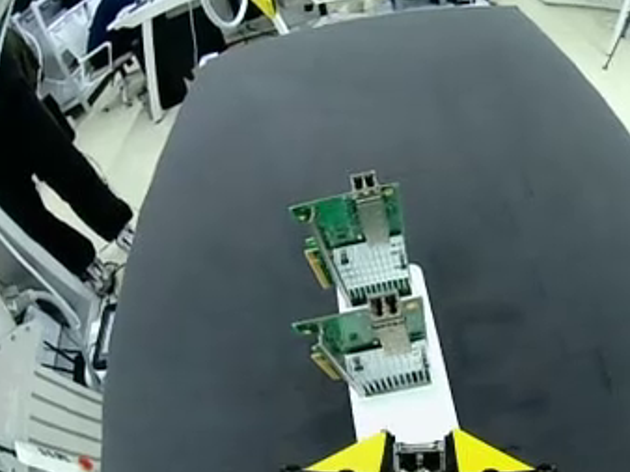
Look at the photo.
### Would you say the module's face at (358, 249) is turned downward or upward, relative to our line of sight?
down

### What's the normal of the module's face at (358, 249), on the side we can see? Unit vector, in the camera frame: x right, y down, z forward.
x=0.04, y=0.75, z=-0.66

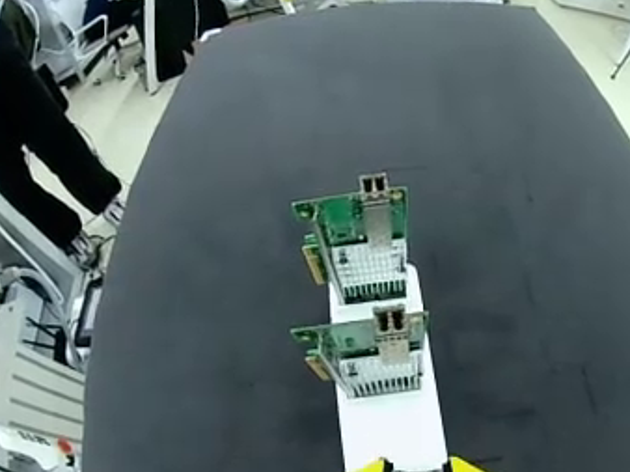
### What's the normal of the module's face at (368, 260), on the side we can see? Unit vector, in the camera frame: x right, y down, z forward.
x=0.03, y=0.80, z=-0.60

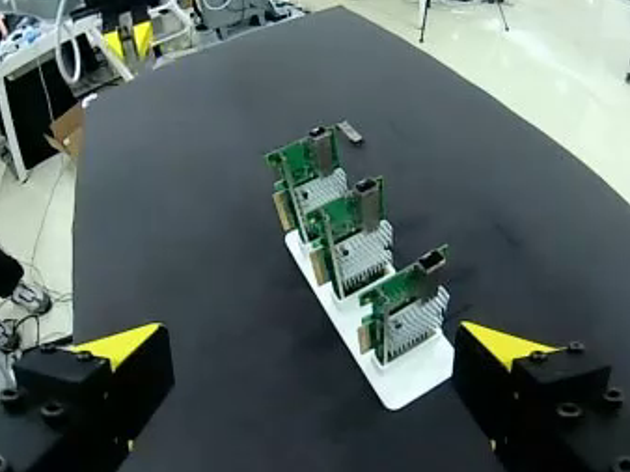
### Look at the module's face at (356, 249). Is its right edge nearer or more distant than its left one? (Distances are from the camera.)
more distant

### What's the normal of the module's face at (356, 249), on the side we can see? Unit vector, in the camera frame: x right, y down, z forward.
x=0.39, y=0.70, z=-0.59

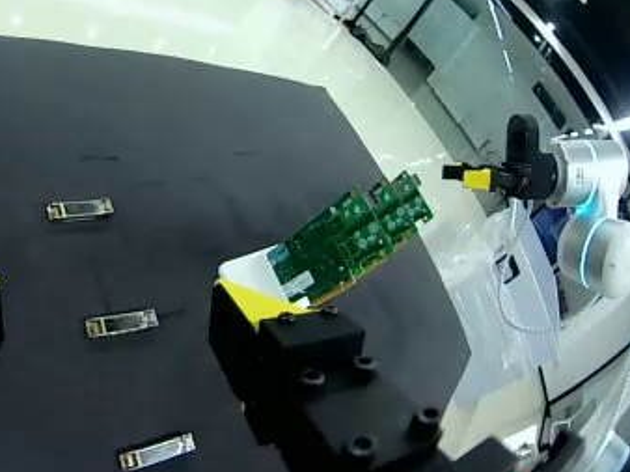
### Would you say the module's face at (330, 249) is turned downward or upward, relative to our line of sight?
down

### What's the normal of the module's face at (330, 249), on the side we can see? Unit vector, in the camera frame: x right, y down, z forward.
x=-0.49, y=0.19, z=-0.85

